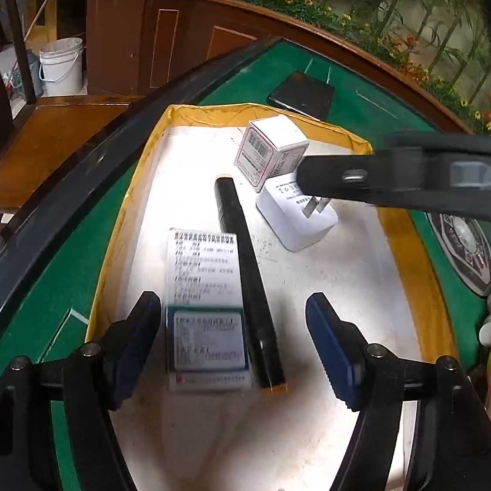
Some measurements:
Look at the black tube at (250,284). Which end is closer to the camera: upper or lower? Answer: the lower end
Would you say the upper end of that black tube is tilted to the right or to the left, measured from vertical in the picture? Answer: to the left
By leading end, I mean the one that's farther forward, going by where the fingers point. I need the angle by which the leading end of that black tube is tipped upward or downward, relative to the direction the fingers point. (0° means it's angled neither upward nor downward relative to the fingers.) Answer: 43° upward
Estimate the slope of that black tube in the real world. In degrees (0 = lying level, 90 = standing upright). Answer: 1°
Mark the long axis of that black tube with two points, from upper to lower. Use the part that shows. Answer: (225,175) and (275,393)
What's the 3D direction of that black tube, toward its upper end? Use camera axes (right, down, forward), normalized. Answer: (-0.21, -0.87, 0.44)
